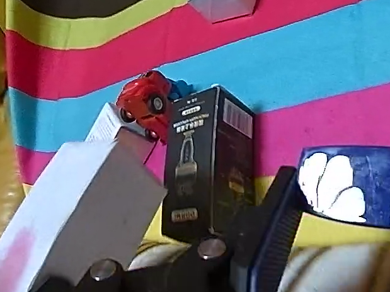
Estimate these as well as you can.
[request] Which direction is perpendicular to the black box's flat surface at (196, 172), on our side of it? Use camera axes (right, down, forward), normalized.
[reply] x=-0.66, y=-0.34, z=-0.67
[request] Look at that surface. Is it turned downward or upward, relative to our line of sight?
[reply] up
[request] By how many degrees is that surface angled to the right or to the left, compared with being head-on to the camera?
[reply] left by 44 degrees
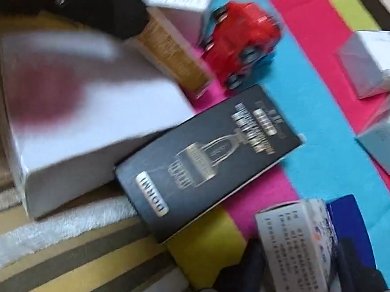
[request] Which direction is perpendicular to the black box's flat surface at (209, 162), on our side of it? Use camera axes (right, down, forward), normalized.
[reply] x=0.06, y=-0.29, z=-0.96
